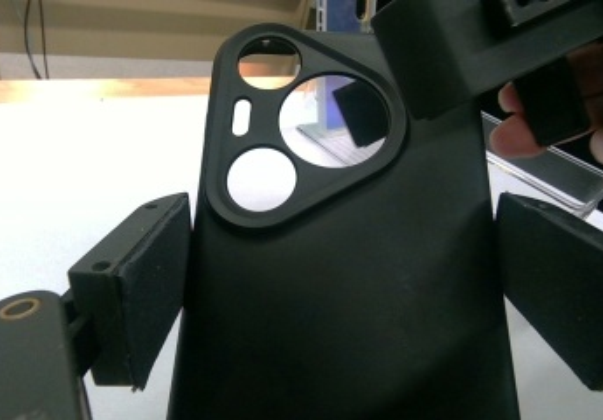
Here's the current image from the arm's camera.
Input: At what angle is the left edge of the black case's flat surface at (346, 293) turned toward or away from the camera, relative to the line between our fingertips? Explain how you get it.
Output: Normal (right, down, forward): [0.00, -0.25, -0.97]
Line between the fingertips: [1.00, 0.00, 0.00]
Result: 0 deg
